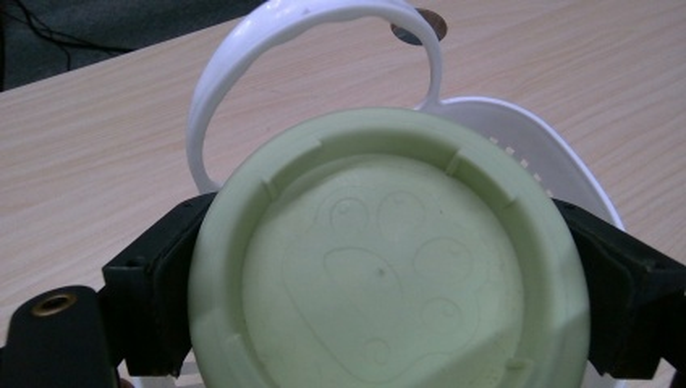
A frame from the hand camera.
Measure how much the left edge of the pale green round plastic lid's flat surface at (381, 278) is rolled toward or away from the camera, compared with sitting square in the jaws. 0°
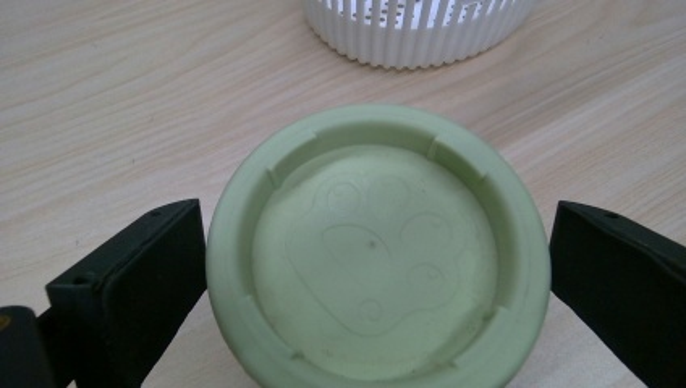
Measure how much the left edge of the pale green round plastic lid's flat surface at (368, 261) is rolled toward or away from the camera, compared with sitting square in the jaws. away from the camera by 2°
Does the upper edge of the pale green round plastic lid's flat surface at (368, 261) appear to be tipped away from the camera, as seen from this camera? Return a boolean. true
